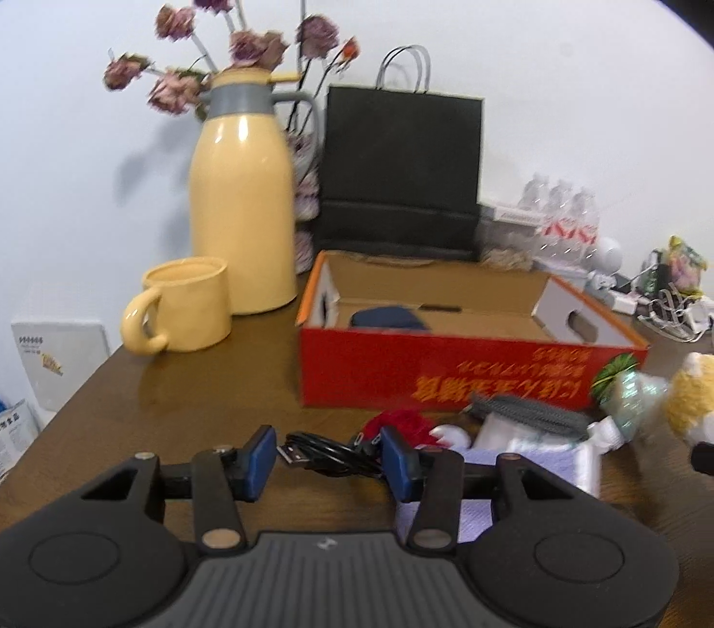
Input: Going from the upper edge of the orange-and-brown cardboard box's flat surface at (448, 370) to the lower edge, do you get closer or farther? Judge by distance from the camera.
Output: Farther
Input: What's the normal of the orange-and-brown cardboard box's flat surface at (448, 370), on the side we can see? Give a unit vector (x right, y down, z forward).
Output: [0.01, 0.43, -0.90]
